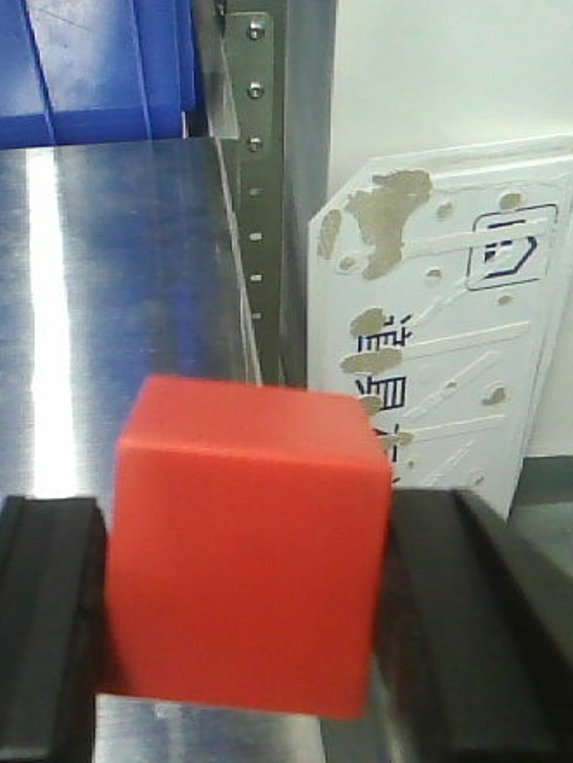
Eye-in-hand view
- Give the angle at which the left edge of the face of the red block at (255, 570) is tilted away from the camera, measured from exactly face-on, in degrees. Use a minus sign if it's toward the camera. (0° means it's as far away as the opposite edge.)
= -2
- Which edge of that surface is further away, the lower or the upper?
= Lower
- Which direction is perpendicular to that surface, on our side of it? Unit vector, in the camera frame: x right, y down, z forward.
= x=0.06, y=0.27, z=-0.96
